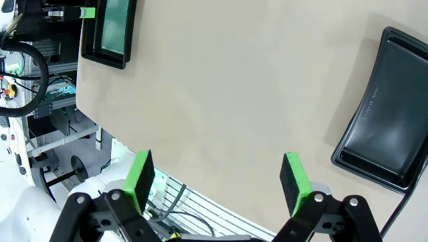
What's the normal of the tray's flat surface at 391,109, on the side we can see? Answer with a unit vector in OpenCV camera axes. [-0.47, 0.29, -0.83]
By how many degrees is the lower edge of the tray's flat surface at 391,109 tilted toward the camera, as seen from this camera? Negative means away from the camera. -15
